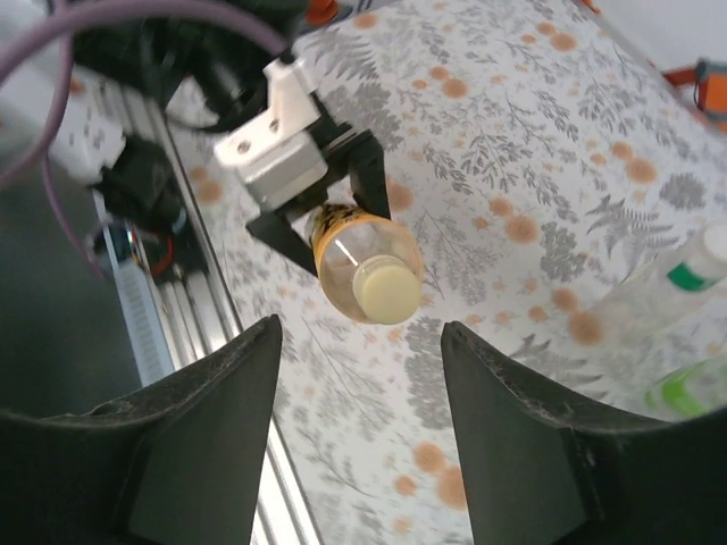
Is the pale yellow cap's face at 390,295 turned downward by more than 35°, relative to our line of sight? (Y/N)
N
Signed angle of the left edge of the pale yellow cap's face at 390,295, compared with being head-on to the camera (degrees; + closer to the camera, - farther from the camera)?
13
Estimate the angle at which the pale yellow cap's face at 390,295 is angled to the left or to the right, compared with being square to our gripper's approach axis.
13° to the right
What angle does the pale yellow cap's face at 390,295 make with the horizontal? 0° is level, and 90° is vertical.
36°
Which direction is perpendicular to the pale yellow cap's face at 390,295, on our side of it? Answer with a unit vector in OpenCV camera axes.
(0.17, 0.17, -0.97)
